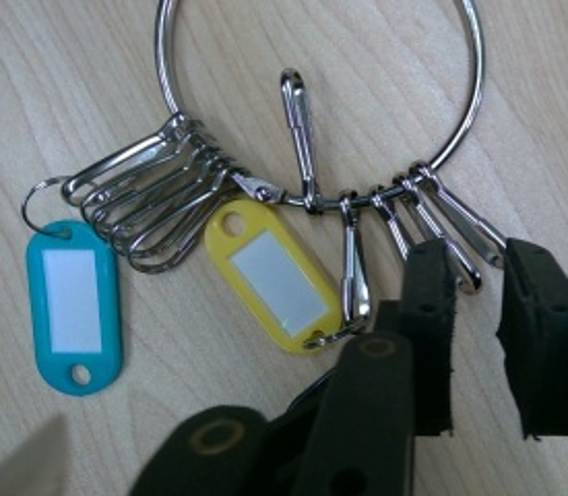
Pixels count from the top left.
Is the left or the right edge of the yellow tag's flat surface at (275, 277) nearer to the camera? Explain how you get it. Normal (right, down, forward): (-0.22, 0.02, -0.98)
Result: Right.
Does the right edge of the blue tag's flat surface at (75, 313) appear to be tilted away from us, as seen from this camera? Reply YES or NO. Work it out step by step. Normal (right, down, forward): (-0.25, 0.06, -0.97)
Result: NO
